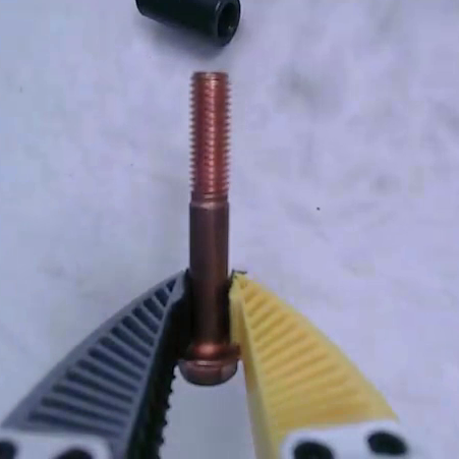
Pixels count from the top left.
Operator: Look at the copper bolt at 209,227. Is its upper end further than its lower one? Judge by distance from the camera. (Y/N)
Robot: N
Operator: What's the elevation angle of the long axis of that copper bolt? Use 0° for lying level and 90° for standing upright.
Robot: 7 degrees.
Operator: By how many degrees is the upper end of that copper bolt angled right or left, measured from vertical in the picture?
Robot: 0 degrees.
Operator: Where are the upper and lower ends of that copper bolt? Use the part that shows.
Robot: 209,72 and 209,385
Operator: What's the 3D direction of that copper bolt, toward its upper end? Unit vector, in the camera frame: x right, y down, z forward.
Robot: (0.01, -0.98, -0.20)
